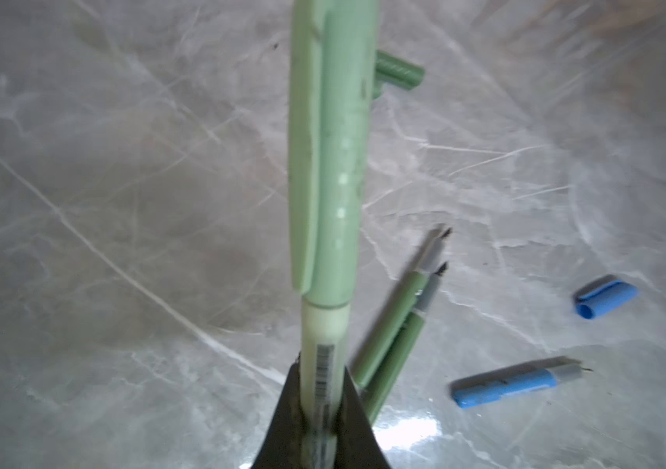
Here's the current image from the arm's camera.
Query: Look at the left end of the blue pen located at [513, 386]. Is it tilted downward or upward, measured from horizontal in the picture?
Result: down
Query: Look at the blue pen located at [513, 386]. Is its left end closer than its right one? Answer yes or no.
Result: yes
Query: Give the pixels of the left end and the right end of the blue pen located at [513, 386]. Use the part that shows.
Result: [454, 401] and [582, 368]
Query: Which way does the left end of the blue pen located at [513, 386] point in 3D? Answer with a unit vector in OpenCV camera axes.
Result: x=-0.95, y=0.07, z=-0.29
